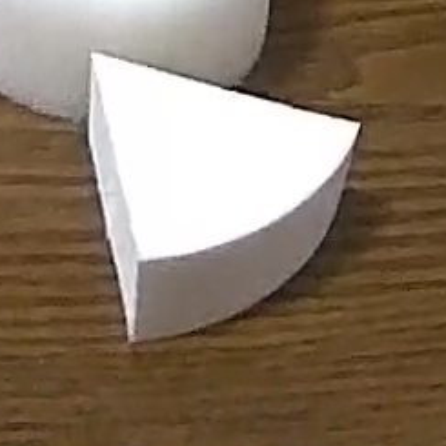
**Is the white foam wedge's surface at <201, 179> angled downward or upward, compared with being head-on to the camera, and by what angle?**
41 deg upward

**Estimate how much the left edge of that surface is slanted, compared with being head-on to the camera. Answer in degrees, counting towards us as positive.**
7

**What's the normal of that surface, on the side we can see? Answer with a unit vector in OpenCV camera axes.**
(0.11, -0.63, -0.77)

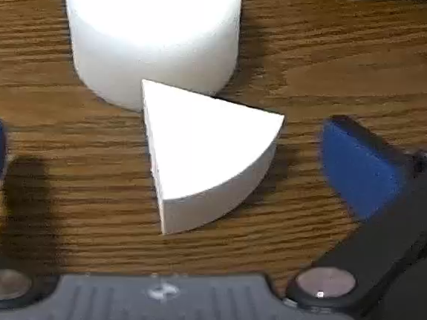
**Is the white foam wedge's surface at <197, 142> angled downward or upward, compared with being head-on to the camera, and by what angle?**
35 deg upward

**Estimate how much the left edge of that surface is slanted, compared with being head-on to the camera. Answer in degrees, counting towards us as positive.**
3

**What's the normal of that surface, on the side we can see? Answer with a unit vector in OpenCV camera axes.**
(0.06, -0.55, -0.83)

